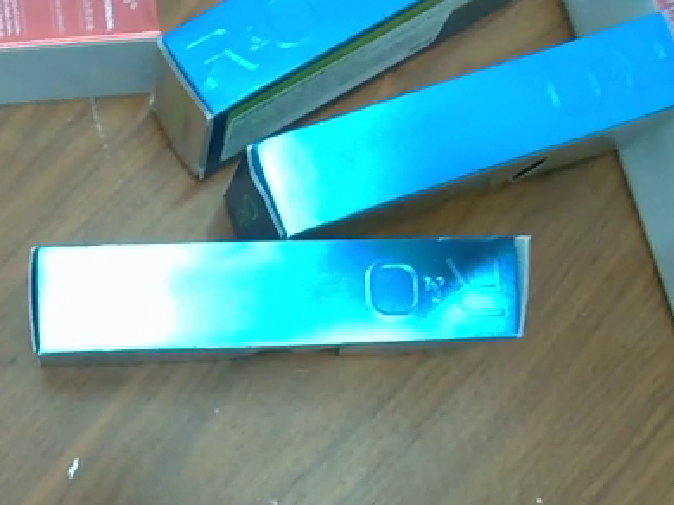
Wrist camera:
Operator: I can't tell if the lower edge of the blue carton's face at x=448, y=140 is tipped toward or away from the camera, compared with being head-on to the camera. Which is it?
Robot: toward the camera
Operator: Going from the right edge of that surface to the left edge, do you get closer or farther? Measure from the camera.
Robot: closer
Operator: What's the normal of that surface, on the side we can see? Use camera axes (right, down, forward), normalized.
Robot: x=0.34, y=-0.32, z=-0.88
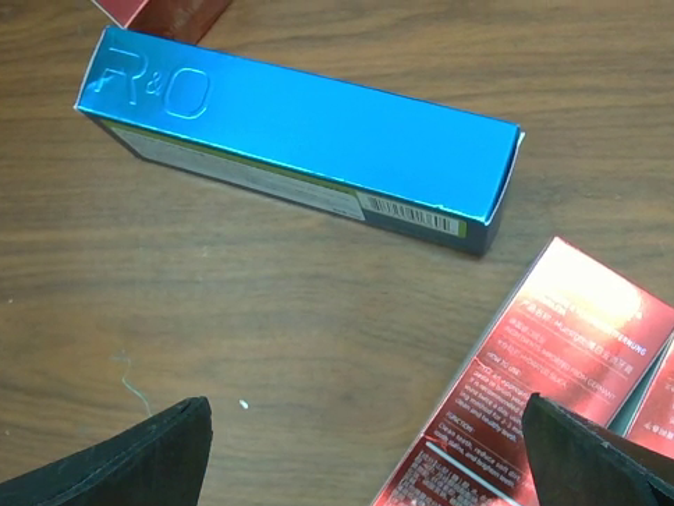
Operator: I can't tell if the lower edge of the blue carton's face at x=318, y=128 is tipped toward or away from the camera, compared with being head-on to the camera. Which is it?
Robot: toward the camera
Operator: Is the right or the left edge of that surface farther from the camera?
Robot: the left edge
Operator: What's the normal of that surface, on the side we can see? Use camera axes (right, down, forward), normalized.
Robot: x=-0.23, y=-0.22, z=-0.95
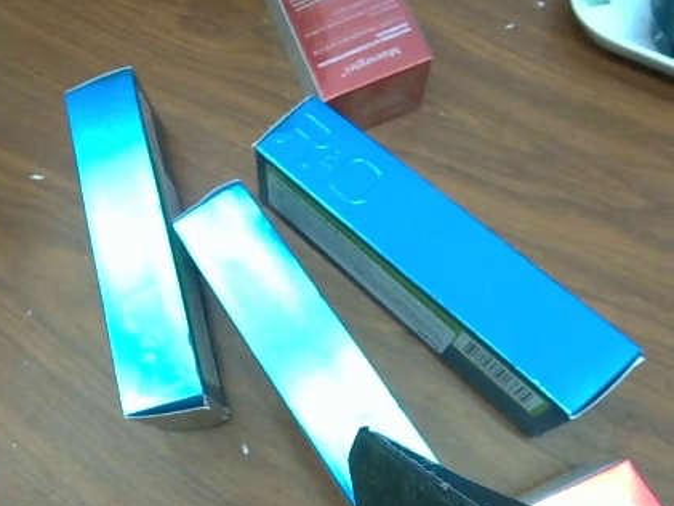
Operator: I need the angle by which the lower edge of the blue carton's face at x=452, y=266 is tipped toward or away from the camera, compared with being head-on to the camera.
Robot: 22° toward the camera
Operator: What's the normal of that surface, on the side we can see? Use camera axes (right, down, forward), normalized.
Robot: x=0.00, y=-0.40, z=-0.92
